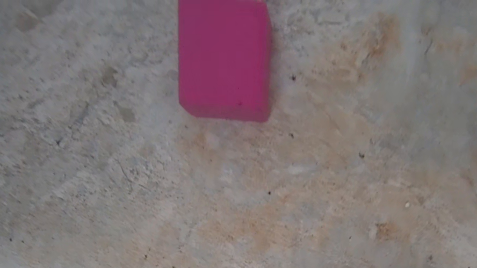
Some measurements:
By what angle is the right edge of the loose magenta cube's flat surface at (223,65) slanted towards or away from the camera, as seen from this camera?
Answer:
15° towards
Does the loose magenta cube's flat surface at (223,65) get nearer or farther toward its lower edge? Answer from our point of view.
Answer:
nearer
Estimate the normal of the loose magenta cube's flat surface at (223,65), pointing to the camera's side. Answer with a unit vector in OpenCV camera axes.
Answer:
(-0.22, -0.23, -0.95)
